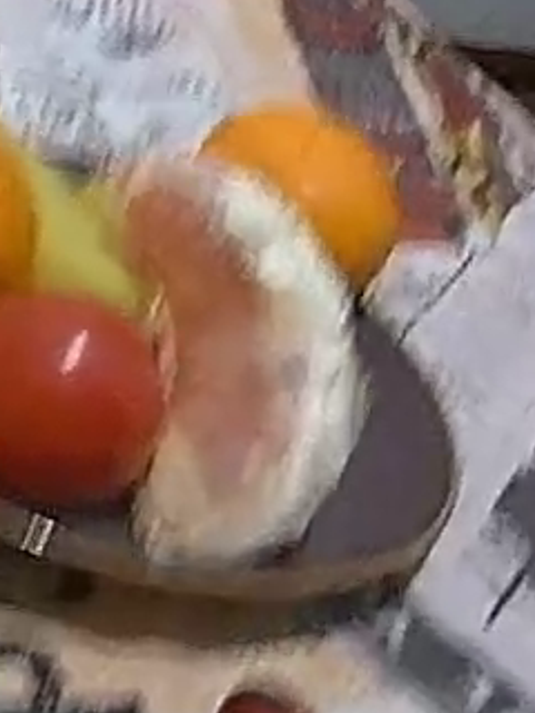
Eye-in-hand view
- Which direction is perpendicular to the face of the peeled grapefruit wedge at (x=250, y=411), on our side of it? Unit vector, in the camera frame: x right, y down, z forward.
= x=-0.16, y=-0.40, z=-0.90
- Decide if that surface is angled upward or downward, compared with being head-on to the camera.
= up
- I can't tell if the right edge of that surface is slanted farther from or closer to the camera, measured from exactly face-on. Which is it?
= closer
